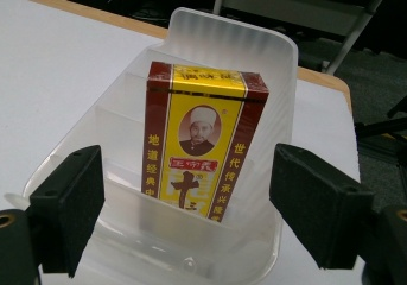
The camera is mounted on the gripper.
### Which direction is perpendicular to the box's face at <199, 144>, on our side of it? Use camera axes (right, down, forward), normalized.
x=0.08, y=0.59, z=-0.80

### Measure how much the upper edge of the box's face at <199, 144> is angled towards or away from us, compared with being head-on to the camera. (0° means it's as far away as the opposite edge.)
37° towards.

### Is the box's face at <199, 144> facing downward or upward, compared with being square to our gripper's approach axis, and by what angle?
18° down.

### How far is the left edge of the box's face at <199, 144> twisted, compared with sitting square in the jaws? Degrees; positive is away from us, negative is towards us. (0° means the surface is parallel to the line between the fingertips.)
2

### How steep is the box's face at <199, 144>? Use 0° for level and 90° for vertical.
76°.

